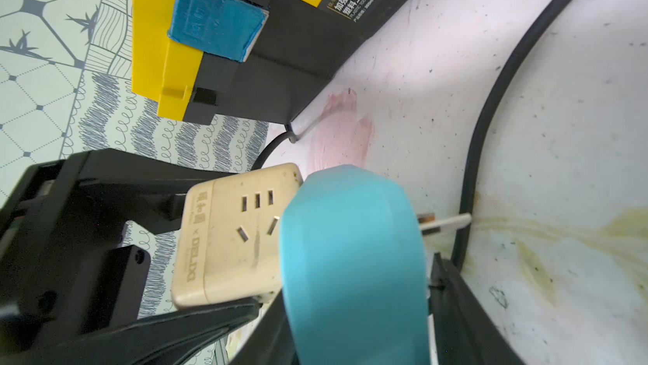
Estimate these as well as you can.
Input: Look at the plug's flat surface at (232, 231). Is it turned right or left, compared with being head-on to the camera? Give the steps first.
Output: Normal (right, down, forward): [-0.14, -0.47, -0.87]
Result: Left
